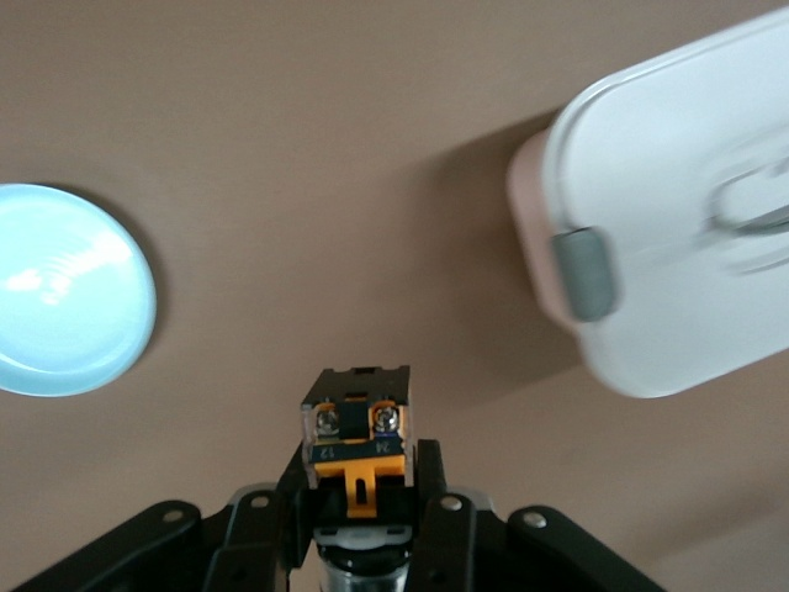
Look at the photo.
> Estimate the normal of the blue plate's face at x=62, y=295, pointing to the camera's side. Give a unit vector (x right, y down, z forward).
(0.13, 0.21, -0.97)
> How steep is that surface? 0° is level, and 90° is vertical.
1 deg
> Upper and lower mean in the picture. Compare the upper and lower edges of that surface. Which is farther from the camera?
lower
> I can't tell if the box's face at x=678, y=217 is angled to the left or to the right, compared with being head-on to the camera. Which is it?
right
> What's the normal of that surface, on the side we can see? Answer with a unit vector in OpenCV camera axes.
(0.15, 0.20, -0.97)
